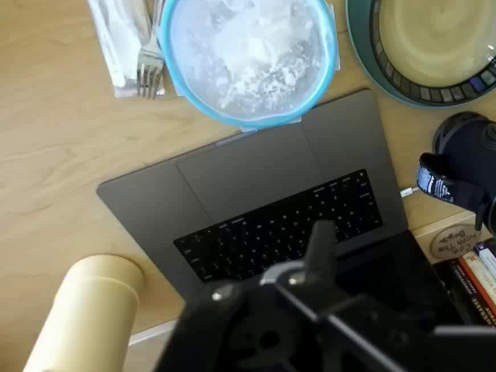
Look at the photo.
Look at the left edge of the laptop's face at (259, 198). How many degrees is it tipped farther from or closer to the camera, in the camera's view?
5 deg closer to the camera
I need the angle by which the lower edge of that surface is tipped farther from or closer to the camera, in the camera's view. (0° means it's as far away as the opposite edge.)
34 deg farther from the camera
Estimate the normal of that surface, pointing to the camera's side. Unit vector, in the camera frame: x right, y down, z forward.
(0.04, 0.53, -0.85)
